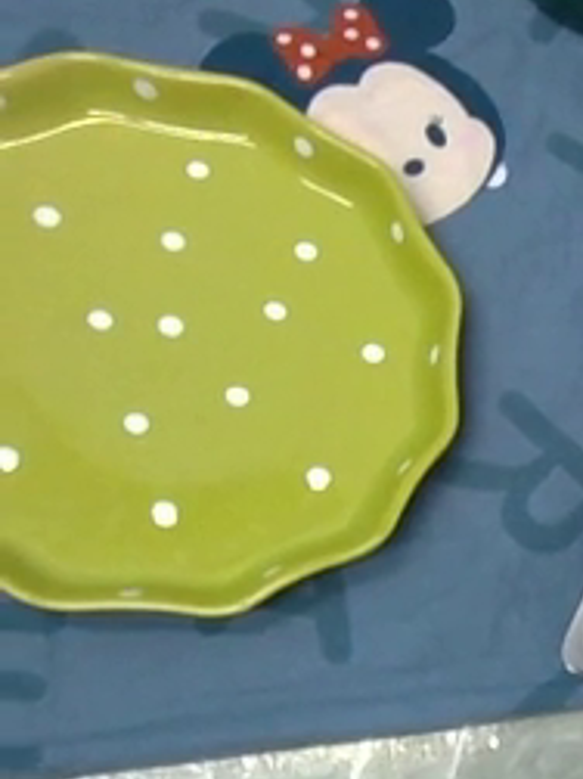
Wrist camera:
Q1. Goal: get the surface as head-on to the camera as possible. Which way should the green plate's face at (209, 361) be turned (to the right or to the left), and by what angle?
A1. turn it right by 12°

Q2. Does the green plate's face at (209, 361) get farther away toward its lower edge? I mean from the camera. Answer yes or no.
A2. no

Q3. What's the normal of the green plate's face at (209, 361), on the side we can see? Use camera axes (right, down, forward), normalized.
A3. (-0.15, -0.37, -0.92)

